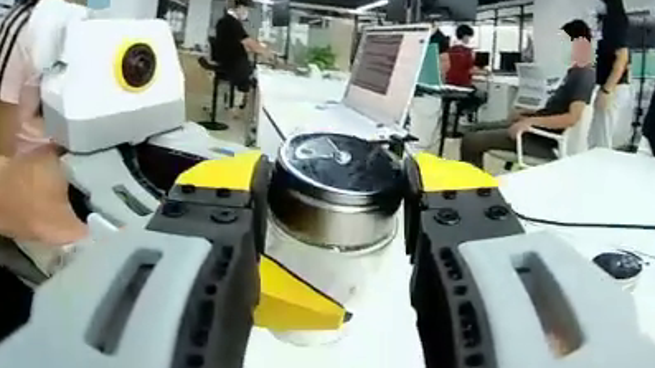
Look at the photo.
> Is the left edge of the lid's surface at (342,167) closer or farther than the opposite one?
closer
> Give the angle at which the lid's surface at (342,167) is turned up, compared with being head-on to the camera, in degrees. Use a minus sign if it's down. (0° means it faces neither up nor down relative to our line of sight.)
50
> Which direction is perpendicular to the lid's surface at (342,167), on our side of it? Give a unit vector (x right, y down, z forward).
[0.14, -0.73, -0.67]
